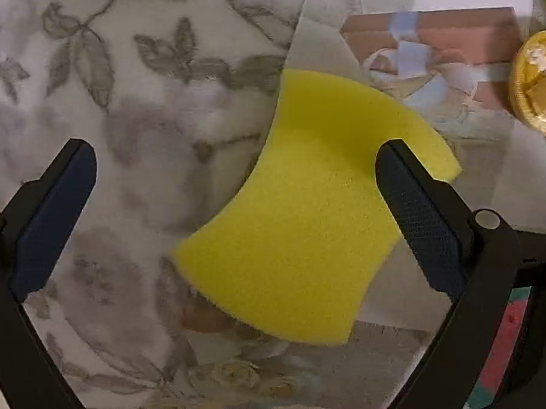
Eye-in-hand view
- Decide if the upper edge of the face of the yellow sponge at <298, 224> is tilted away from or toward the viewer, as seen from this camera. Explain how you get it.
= Normal (right, down, forward): [-0.07, 0.15, -0.99]
Result: toward the viewer
